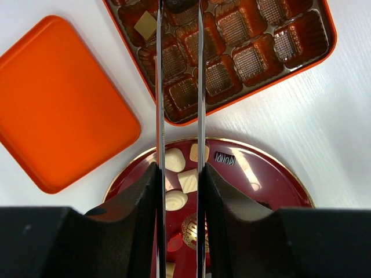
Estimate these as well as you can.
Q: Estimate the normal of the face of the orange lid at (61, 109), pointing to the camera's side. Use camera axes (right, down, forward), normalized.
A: (-0.11, 0.26, -0.96)
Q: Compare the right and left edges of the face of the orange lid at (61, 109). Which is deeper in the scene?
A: The left edge.
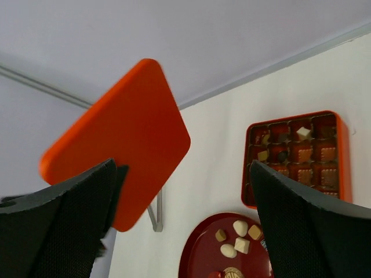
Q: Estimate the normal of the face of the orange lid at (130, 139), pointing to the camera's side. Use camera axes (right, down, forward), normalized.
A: (0.80, 0.27, -0.54)
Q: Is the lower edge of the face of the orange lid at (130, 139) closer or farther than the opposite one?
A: Farther.
